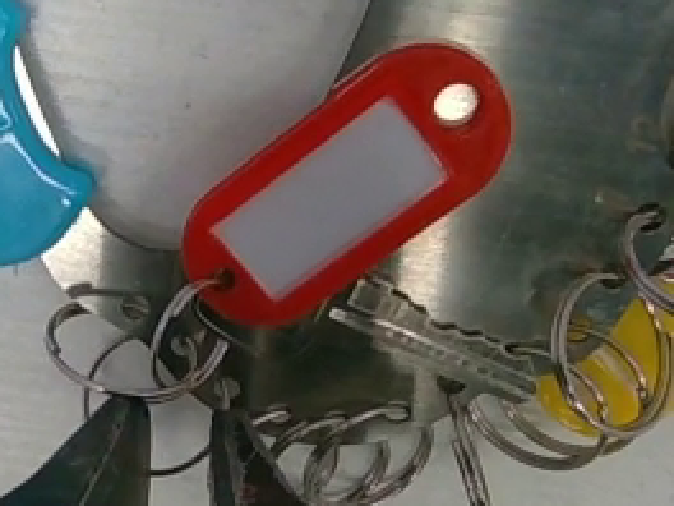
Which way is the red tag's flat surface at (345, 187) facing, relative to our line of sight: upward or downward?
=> Downward.
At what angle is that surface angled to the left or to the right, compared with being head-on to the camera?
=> 1° to the left.
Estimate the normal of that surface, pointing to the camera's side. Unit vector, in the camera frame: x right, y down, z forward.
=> [-0.02, 0.32, -0.95]
